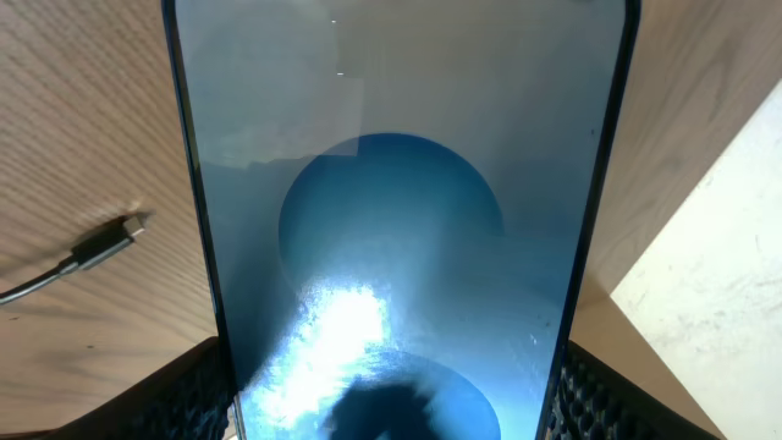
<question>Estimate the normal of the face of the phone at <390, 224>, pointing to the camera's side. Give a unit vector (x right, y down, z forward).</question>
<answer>x=-0.05, y=0.35, z=-0.94</answer>
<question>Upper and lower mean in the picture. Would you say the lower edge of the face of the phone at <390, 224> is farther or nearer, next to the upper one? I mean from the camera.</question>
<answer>farther</answer>
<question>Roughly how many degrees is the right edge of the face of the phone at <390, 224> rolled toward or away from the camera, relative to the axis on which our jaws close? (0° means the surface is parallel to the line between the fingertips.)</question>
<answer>toward by 2°</answer>
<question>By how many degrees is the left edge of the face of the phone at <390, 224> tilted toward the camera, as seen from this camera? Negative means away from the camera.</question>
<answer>-3</answer>
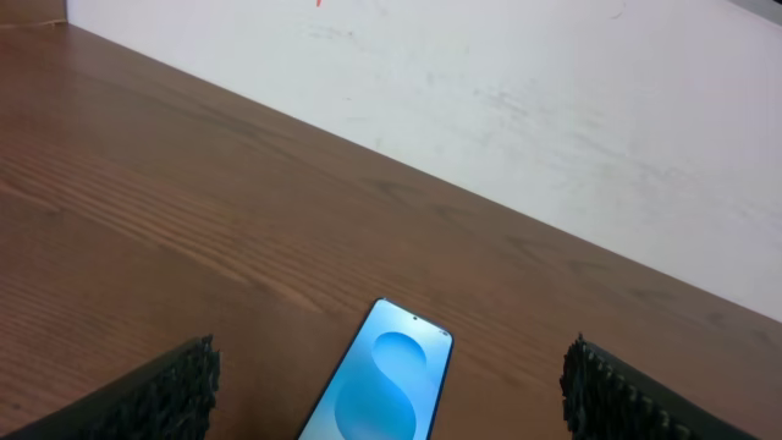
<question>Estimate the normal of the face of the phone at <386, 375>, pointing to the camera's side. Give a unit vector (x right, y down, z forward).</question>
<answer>x=0.34, y=-0.78, z=-0.53</answer>
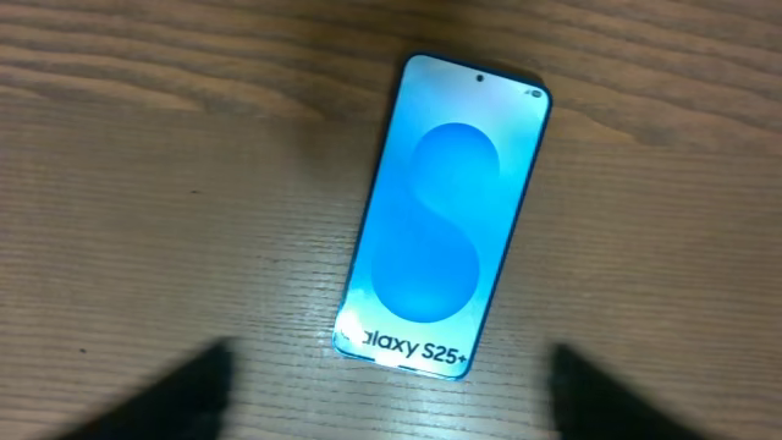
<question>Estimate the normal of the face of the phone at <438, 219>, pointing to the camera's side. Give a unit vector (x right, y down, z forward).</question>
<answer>x=0.01, y=0.15, z=-0.99</answer>
